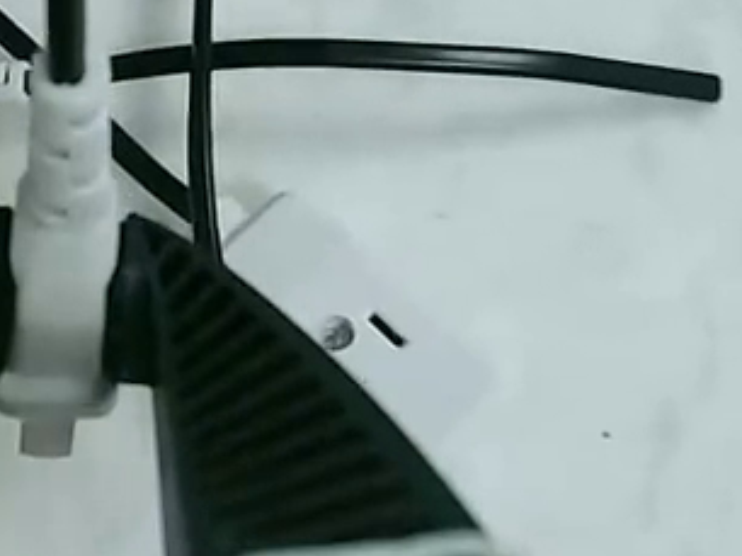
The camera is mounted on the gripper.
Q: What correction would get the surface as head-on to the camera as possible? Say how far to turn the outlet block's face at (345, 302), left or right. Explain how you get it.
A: Normal (right, down, forward): x=0.05, y=-0.35, z=-0.94
Result: turn it left by 2 degrees
